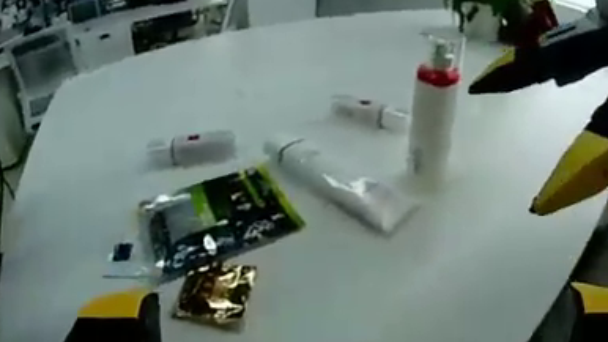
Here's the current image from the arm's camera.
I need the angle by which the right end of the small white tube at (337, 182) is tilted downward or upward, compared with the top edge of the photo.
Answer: 31° down.
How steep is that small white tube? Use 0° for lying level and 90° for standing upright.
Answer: 5°.
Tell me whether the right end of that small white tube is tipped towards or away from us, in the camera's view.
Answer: Towards.
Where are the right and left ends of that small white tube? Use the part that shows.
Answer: (407, 223) and (268, 139)
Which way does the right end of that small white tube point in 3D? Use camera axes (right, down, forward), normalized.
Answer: (0.71, 0.45, -0.55)
